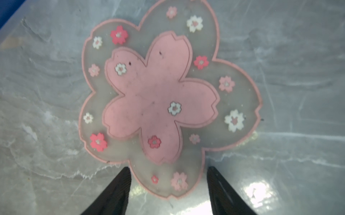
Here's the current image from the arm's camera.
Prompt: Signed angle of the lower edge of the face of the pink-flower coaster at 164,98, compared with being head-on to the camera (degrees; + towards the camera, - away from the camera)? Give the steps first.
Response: Normal (right, down, forward): x=-0.15, y=0.07, z=-0.99
Result: 0

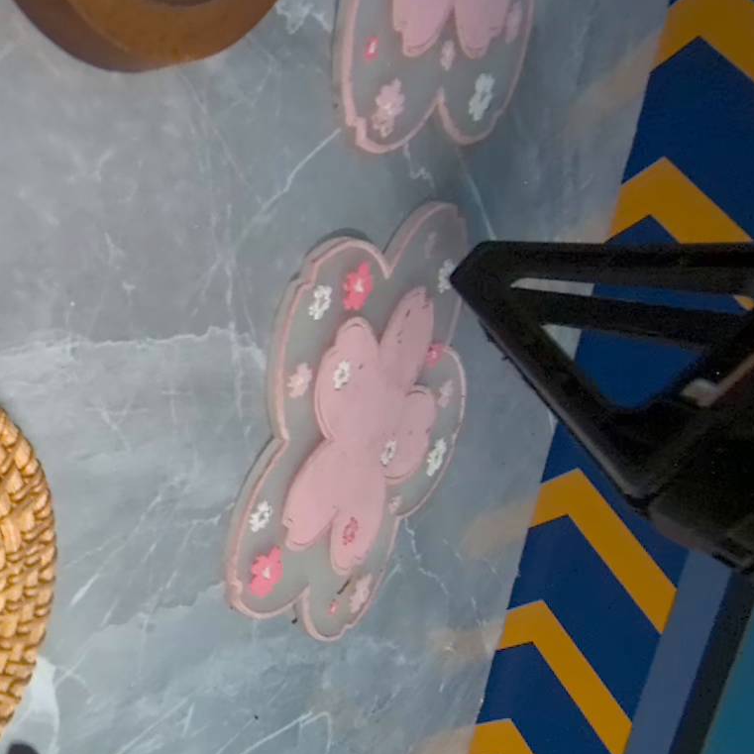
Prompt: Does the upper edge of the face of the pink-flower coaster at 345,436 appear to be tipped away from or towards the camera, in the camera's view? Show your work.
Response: Normal (right, down, forward): x=0.91, y=0.21, z=-0.36
Result: Towards the camera.

